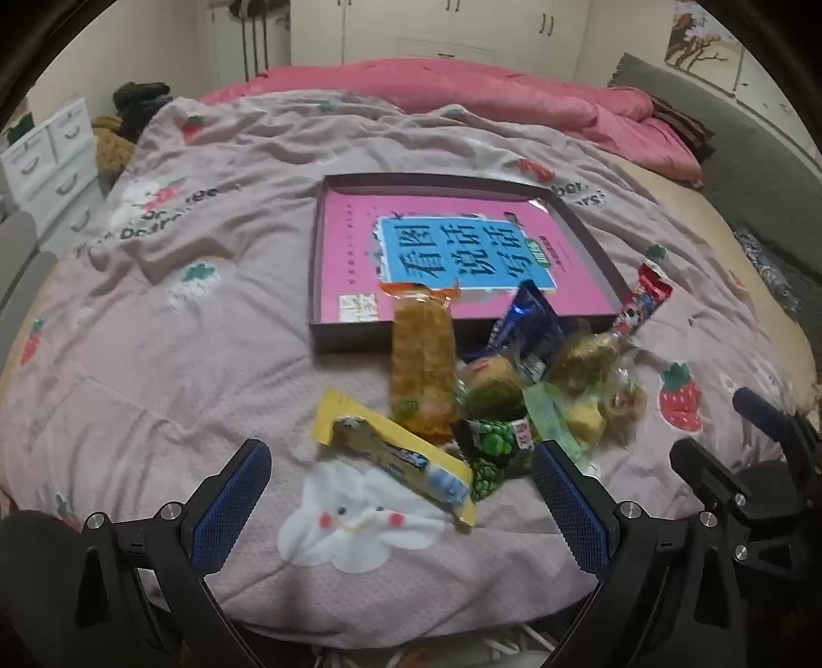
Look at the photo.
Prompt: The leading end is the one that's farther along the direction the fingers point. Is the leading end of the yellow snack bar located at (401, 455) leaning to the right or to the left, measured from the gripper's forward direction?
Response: Left

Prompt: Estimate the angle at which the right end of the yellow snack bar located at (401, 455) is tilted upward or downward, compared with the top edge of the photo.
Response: 31 degrees down

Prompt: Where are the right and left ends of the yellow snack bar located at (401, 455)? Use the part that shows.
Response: (487, 503) and (319, 401)

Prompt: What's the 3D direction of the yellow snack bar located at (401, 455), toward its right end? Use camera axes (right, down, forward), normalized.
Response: [0.85, 0.51, -0.12]

